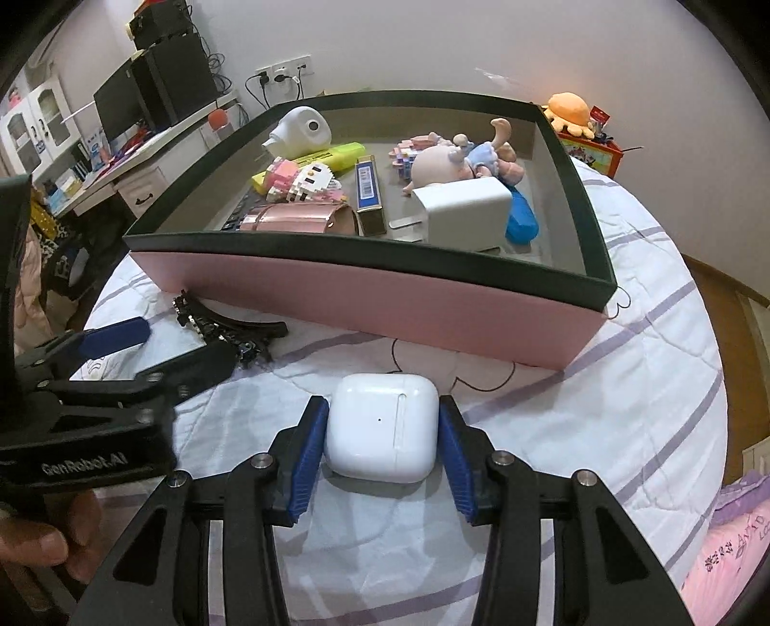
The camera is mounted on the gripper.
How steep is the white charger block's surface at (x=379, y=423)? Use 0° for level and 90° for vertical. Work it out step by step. Normal (right, down, forward): [-0.11, -0.54, -0.83]
Up: [-0.11, -0.57, -0.82]
Result: 2 deg
